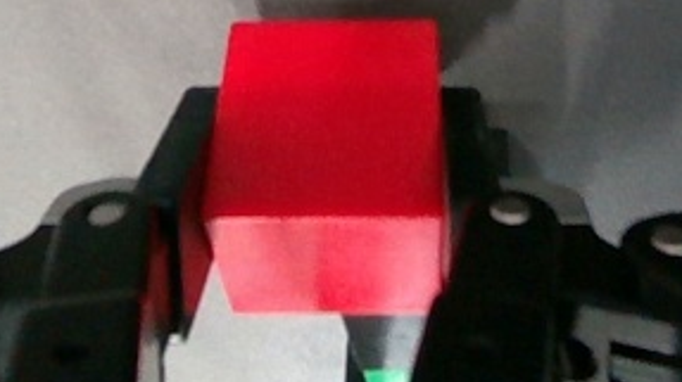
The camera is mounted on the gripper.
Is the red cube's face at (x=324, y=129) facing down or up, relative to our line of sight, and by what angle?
up by 29°
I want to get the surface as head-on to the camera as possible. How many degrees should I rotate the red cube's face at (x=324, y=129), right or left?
turn it right by 4°
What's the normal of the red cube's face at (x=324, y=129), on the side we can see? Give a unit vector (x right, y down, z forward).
(-0.05, -0.43, -0.90)
